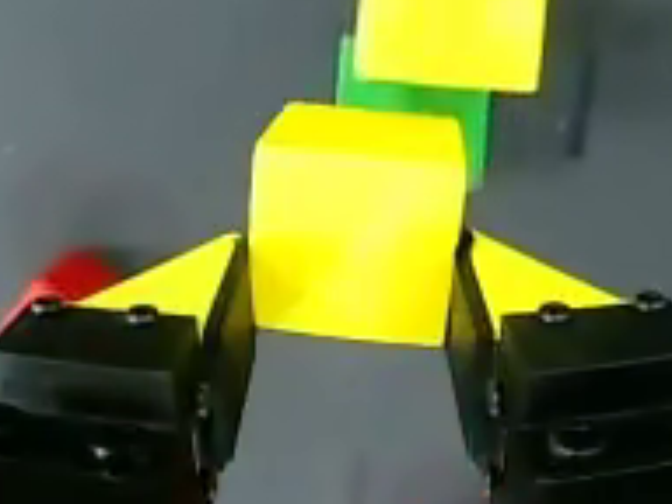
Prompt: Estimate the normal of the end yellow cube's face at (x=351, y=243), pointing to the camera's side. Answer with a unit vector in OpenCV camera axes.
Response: (-0.09, 0.39, -0.92)

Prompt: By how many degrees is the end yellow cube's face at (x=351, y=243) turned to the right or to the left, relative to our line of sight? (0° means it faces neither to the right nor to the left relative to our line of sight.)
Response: left by 5°

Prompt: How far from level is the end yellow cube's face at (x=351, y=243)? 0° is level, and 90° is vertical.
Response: 3°

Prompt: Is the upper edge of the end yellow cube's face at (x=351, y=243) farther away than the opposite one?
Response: no

